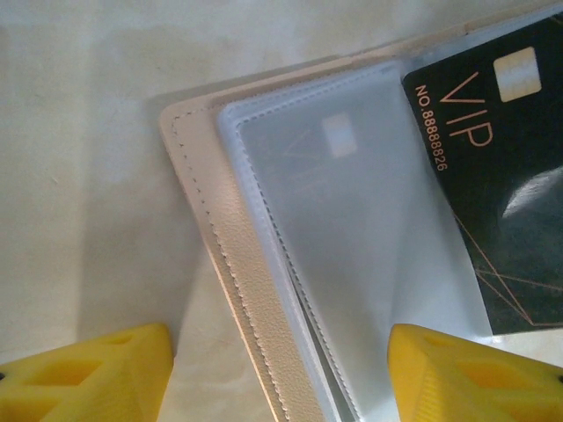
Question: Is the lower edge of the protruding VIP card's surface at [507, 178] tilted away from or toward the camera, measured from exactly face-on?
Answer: Away from the camera

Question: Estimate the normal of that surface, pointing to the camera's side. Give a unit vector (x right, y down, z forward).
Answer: (-0.42, 0.35, -0.84)

